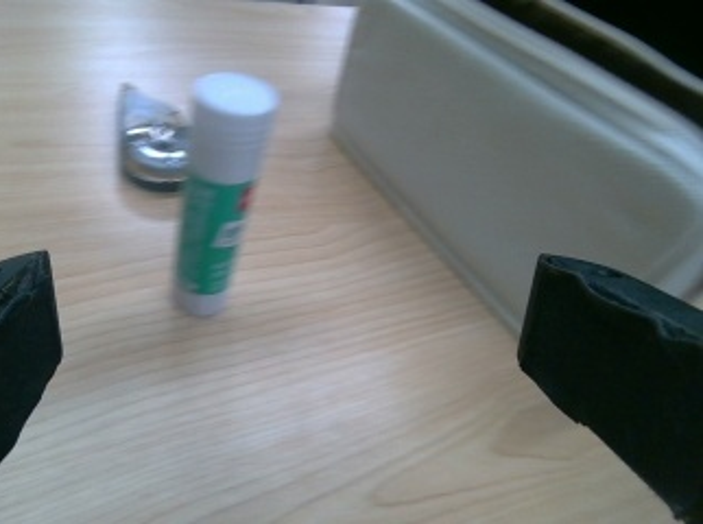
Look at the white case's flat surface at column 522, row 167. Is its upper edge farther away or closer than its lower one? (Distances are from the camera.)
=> Closer.
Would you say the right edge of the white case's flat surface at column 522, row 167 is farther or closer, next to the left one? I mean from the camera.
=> Closer.
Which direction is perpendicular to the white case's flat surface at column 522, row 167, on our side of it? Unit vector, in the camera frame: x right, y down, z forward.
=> x=-0.81, y=0.24, z=-0.54
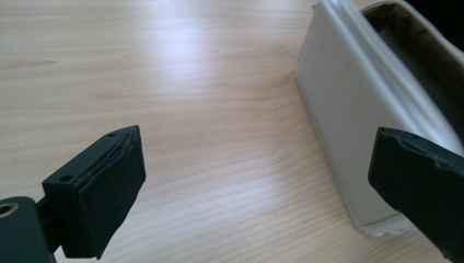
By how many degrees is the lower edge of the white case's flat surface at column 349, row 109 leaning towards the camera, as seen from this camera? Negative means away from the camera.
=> -7
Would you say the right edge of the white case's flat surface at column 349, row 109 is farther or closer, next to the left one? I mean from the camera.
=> Closer.
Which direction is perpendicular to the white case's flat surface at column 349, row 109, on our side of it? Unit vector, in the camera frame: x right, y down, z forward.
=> x=-0.98, y=0.11, z=-0.19
